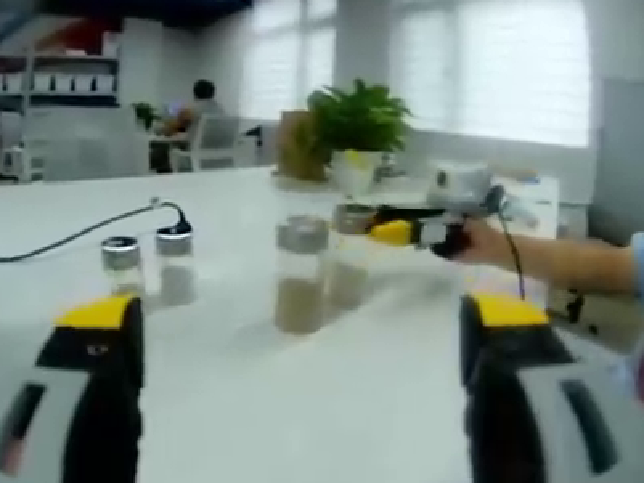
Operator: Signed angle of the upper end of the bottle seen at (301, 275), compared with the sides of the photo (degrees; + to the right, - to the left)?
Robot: 3
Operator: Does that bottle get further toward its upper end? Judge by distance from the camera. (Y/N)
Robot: N
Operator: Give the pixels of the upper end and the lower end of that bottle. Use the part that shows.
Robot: (304, 216) and (299, 334)
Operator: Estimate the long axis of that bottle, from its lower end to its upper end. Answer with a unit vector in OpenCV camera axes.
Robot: x=0.05, y=-0.94, z=-0.35
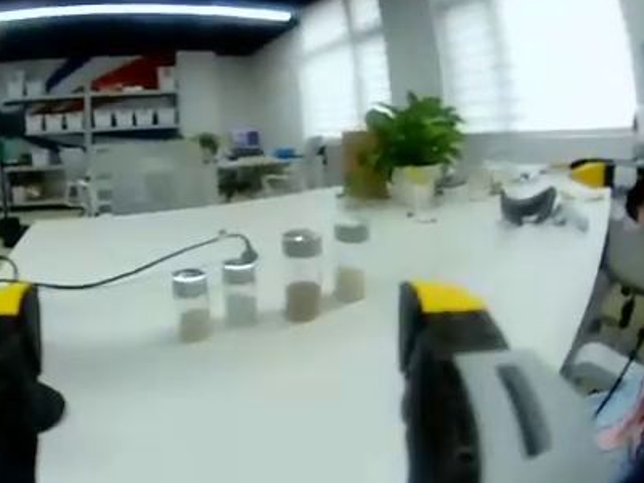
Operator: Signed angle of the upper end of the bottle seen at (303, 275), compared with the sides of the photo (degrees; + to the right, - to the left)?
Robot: -1
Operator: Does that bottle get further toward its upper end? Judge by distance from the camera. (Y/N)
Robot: N
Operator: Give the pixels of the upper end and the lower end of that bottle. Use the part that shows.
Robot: (302, 229) and (303, 321)
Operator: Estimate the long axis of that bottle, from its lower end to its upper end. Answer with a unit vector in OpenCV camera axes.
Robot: x=-0.03, y=-0.95, z=-0.32
